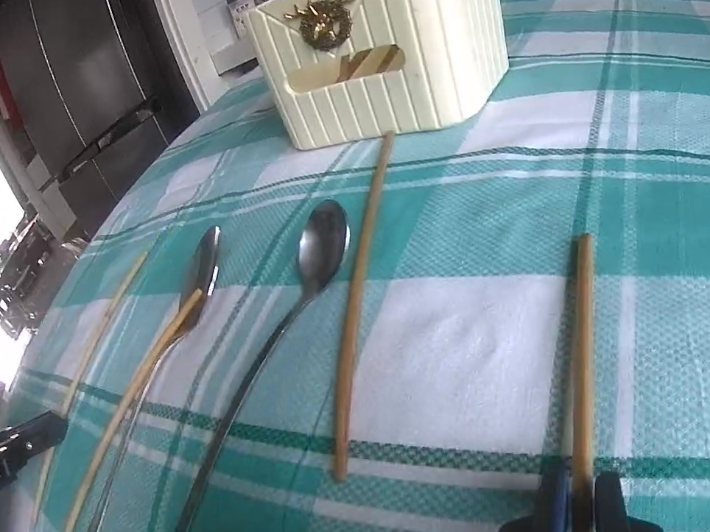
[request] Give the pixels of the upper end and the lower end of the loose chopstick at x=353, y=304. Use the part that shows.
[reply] x=391, y=131 and x=340, y=481
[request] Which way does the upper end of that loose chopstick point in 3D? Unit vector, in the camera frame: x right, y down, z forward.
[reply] (0.12, -0.69, 0.71)
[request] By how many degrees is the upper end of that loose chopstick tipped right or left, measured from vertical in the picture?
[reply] Right by 8°.
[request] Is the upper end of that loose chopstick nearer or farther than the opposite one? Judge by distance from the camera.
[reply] Farther.
